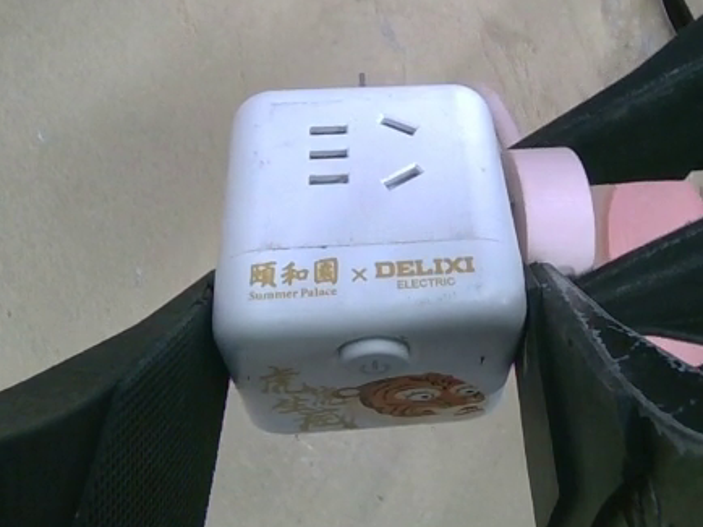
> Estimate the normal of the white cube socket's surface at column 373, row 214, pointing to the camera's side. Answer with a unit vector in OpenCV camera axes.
(-0.04, -0.47, -0.88)
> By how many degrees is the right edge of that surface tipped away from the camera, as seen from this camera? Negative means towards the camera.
-1
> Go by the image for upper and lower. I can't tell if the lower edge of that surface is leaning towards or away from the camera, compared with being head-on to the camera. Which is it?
Towards the camera
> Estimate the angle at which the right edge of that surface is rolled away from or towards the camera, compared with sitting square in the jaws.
Away from the camera by 2 degrees
